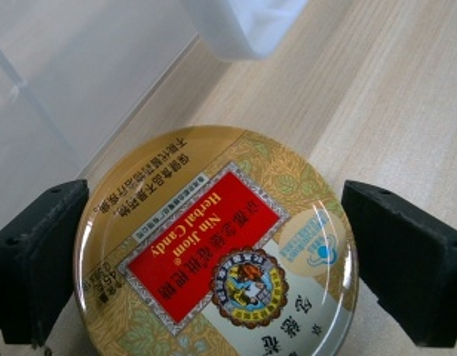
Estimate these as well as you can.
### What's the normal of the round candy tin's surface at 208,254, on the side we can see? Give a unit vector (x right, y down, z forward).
(0.11, -0.35, -0.93)

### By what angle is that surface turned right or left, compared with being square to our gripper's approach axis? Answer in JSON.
{"direction": "left", "degrees": 1}

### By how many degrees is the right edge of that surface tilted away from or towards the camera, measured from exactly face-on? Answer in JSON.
{"direction": "away", "degrees": 3}

